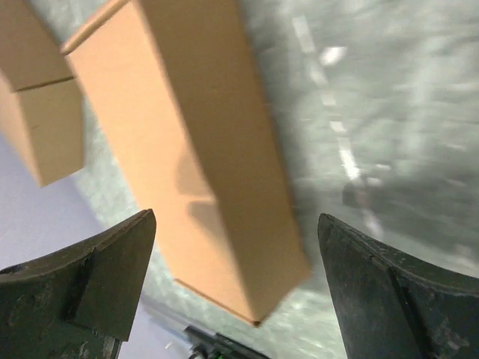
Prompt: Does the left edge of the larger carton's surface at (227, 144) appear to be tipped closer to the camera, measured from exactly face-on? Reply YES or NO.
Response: YES

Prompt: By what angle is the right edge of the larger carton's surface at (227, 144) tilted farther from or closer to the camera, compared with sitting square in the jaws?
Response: Farther by 40 degrees

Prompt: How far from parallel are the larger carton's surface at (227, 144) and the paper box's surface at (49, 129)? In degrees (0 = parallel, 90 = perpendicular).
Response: 55 degrees

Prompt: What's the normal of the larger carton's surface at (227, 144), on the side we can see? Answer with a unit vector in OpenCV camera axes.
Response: (0.62, 0.10, -0.77)

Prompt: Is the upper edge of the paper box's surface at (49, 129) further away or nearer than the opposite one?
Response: Nearer

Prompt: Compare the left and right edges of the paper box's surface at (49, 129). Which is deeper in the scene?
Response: Right

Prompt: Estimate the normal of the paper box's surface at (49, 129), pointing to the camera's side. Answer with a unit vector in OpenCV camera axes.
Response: (0.64, 0.76, -0.12)

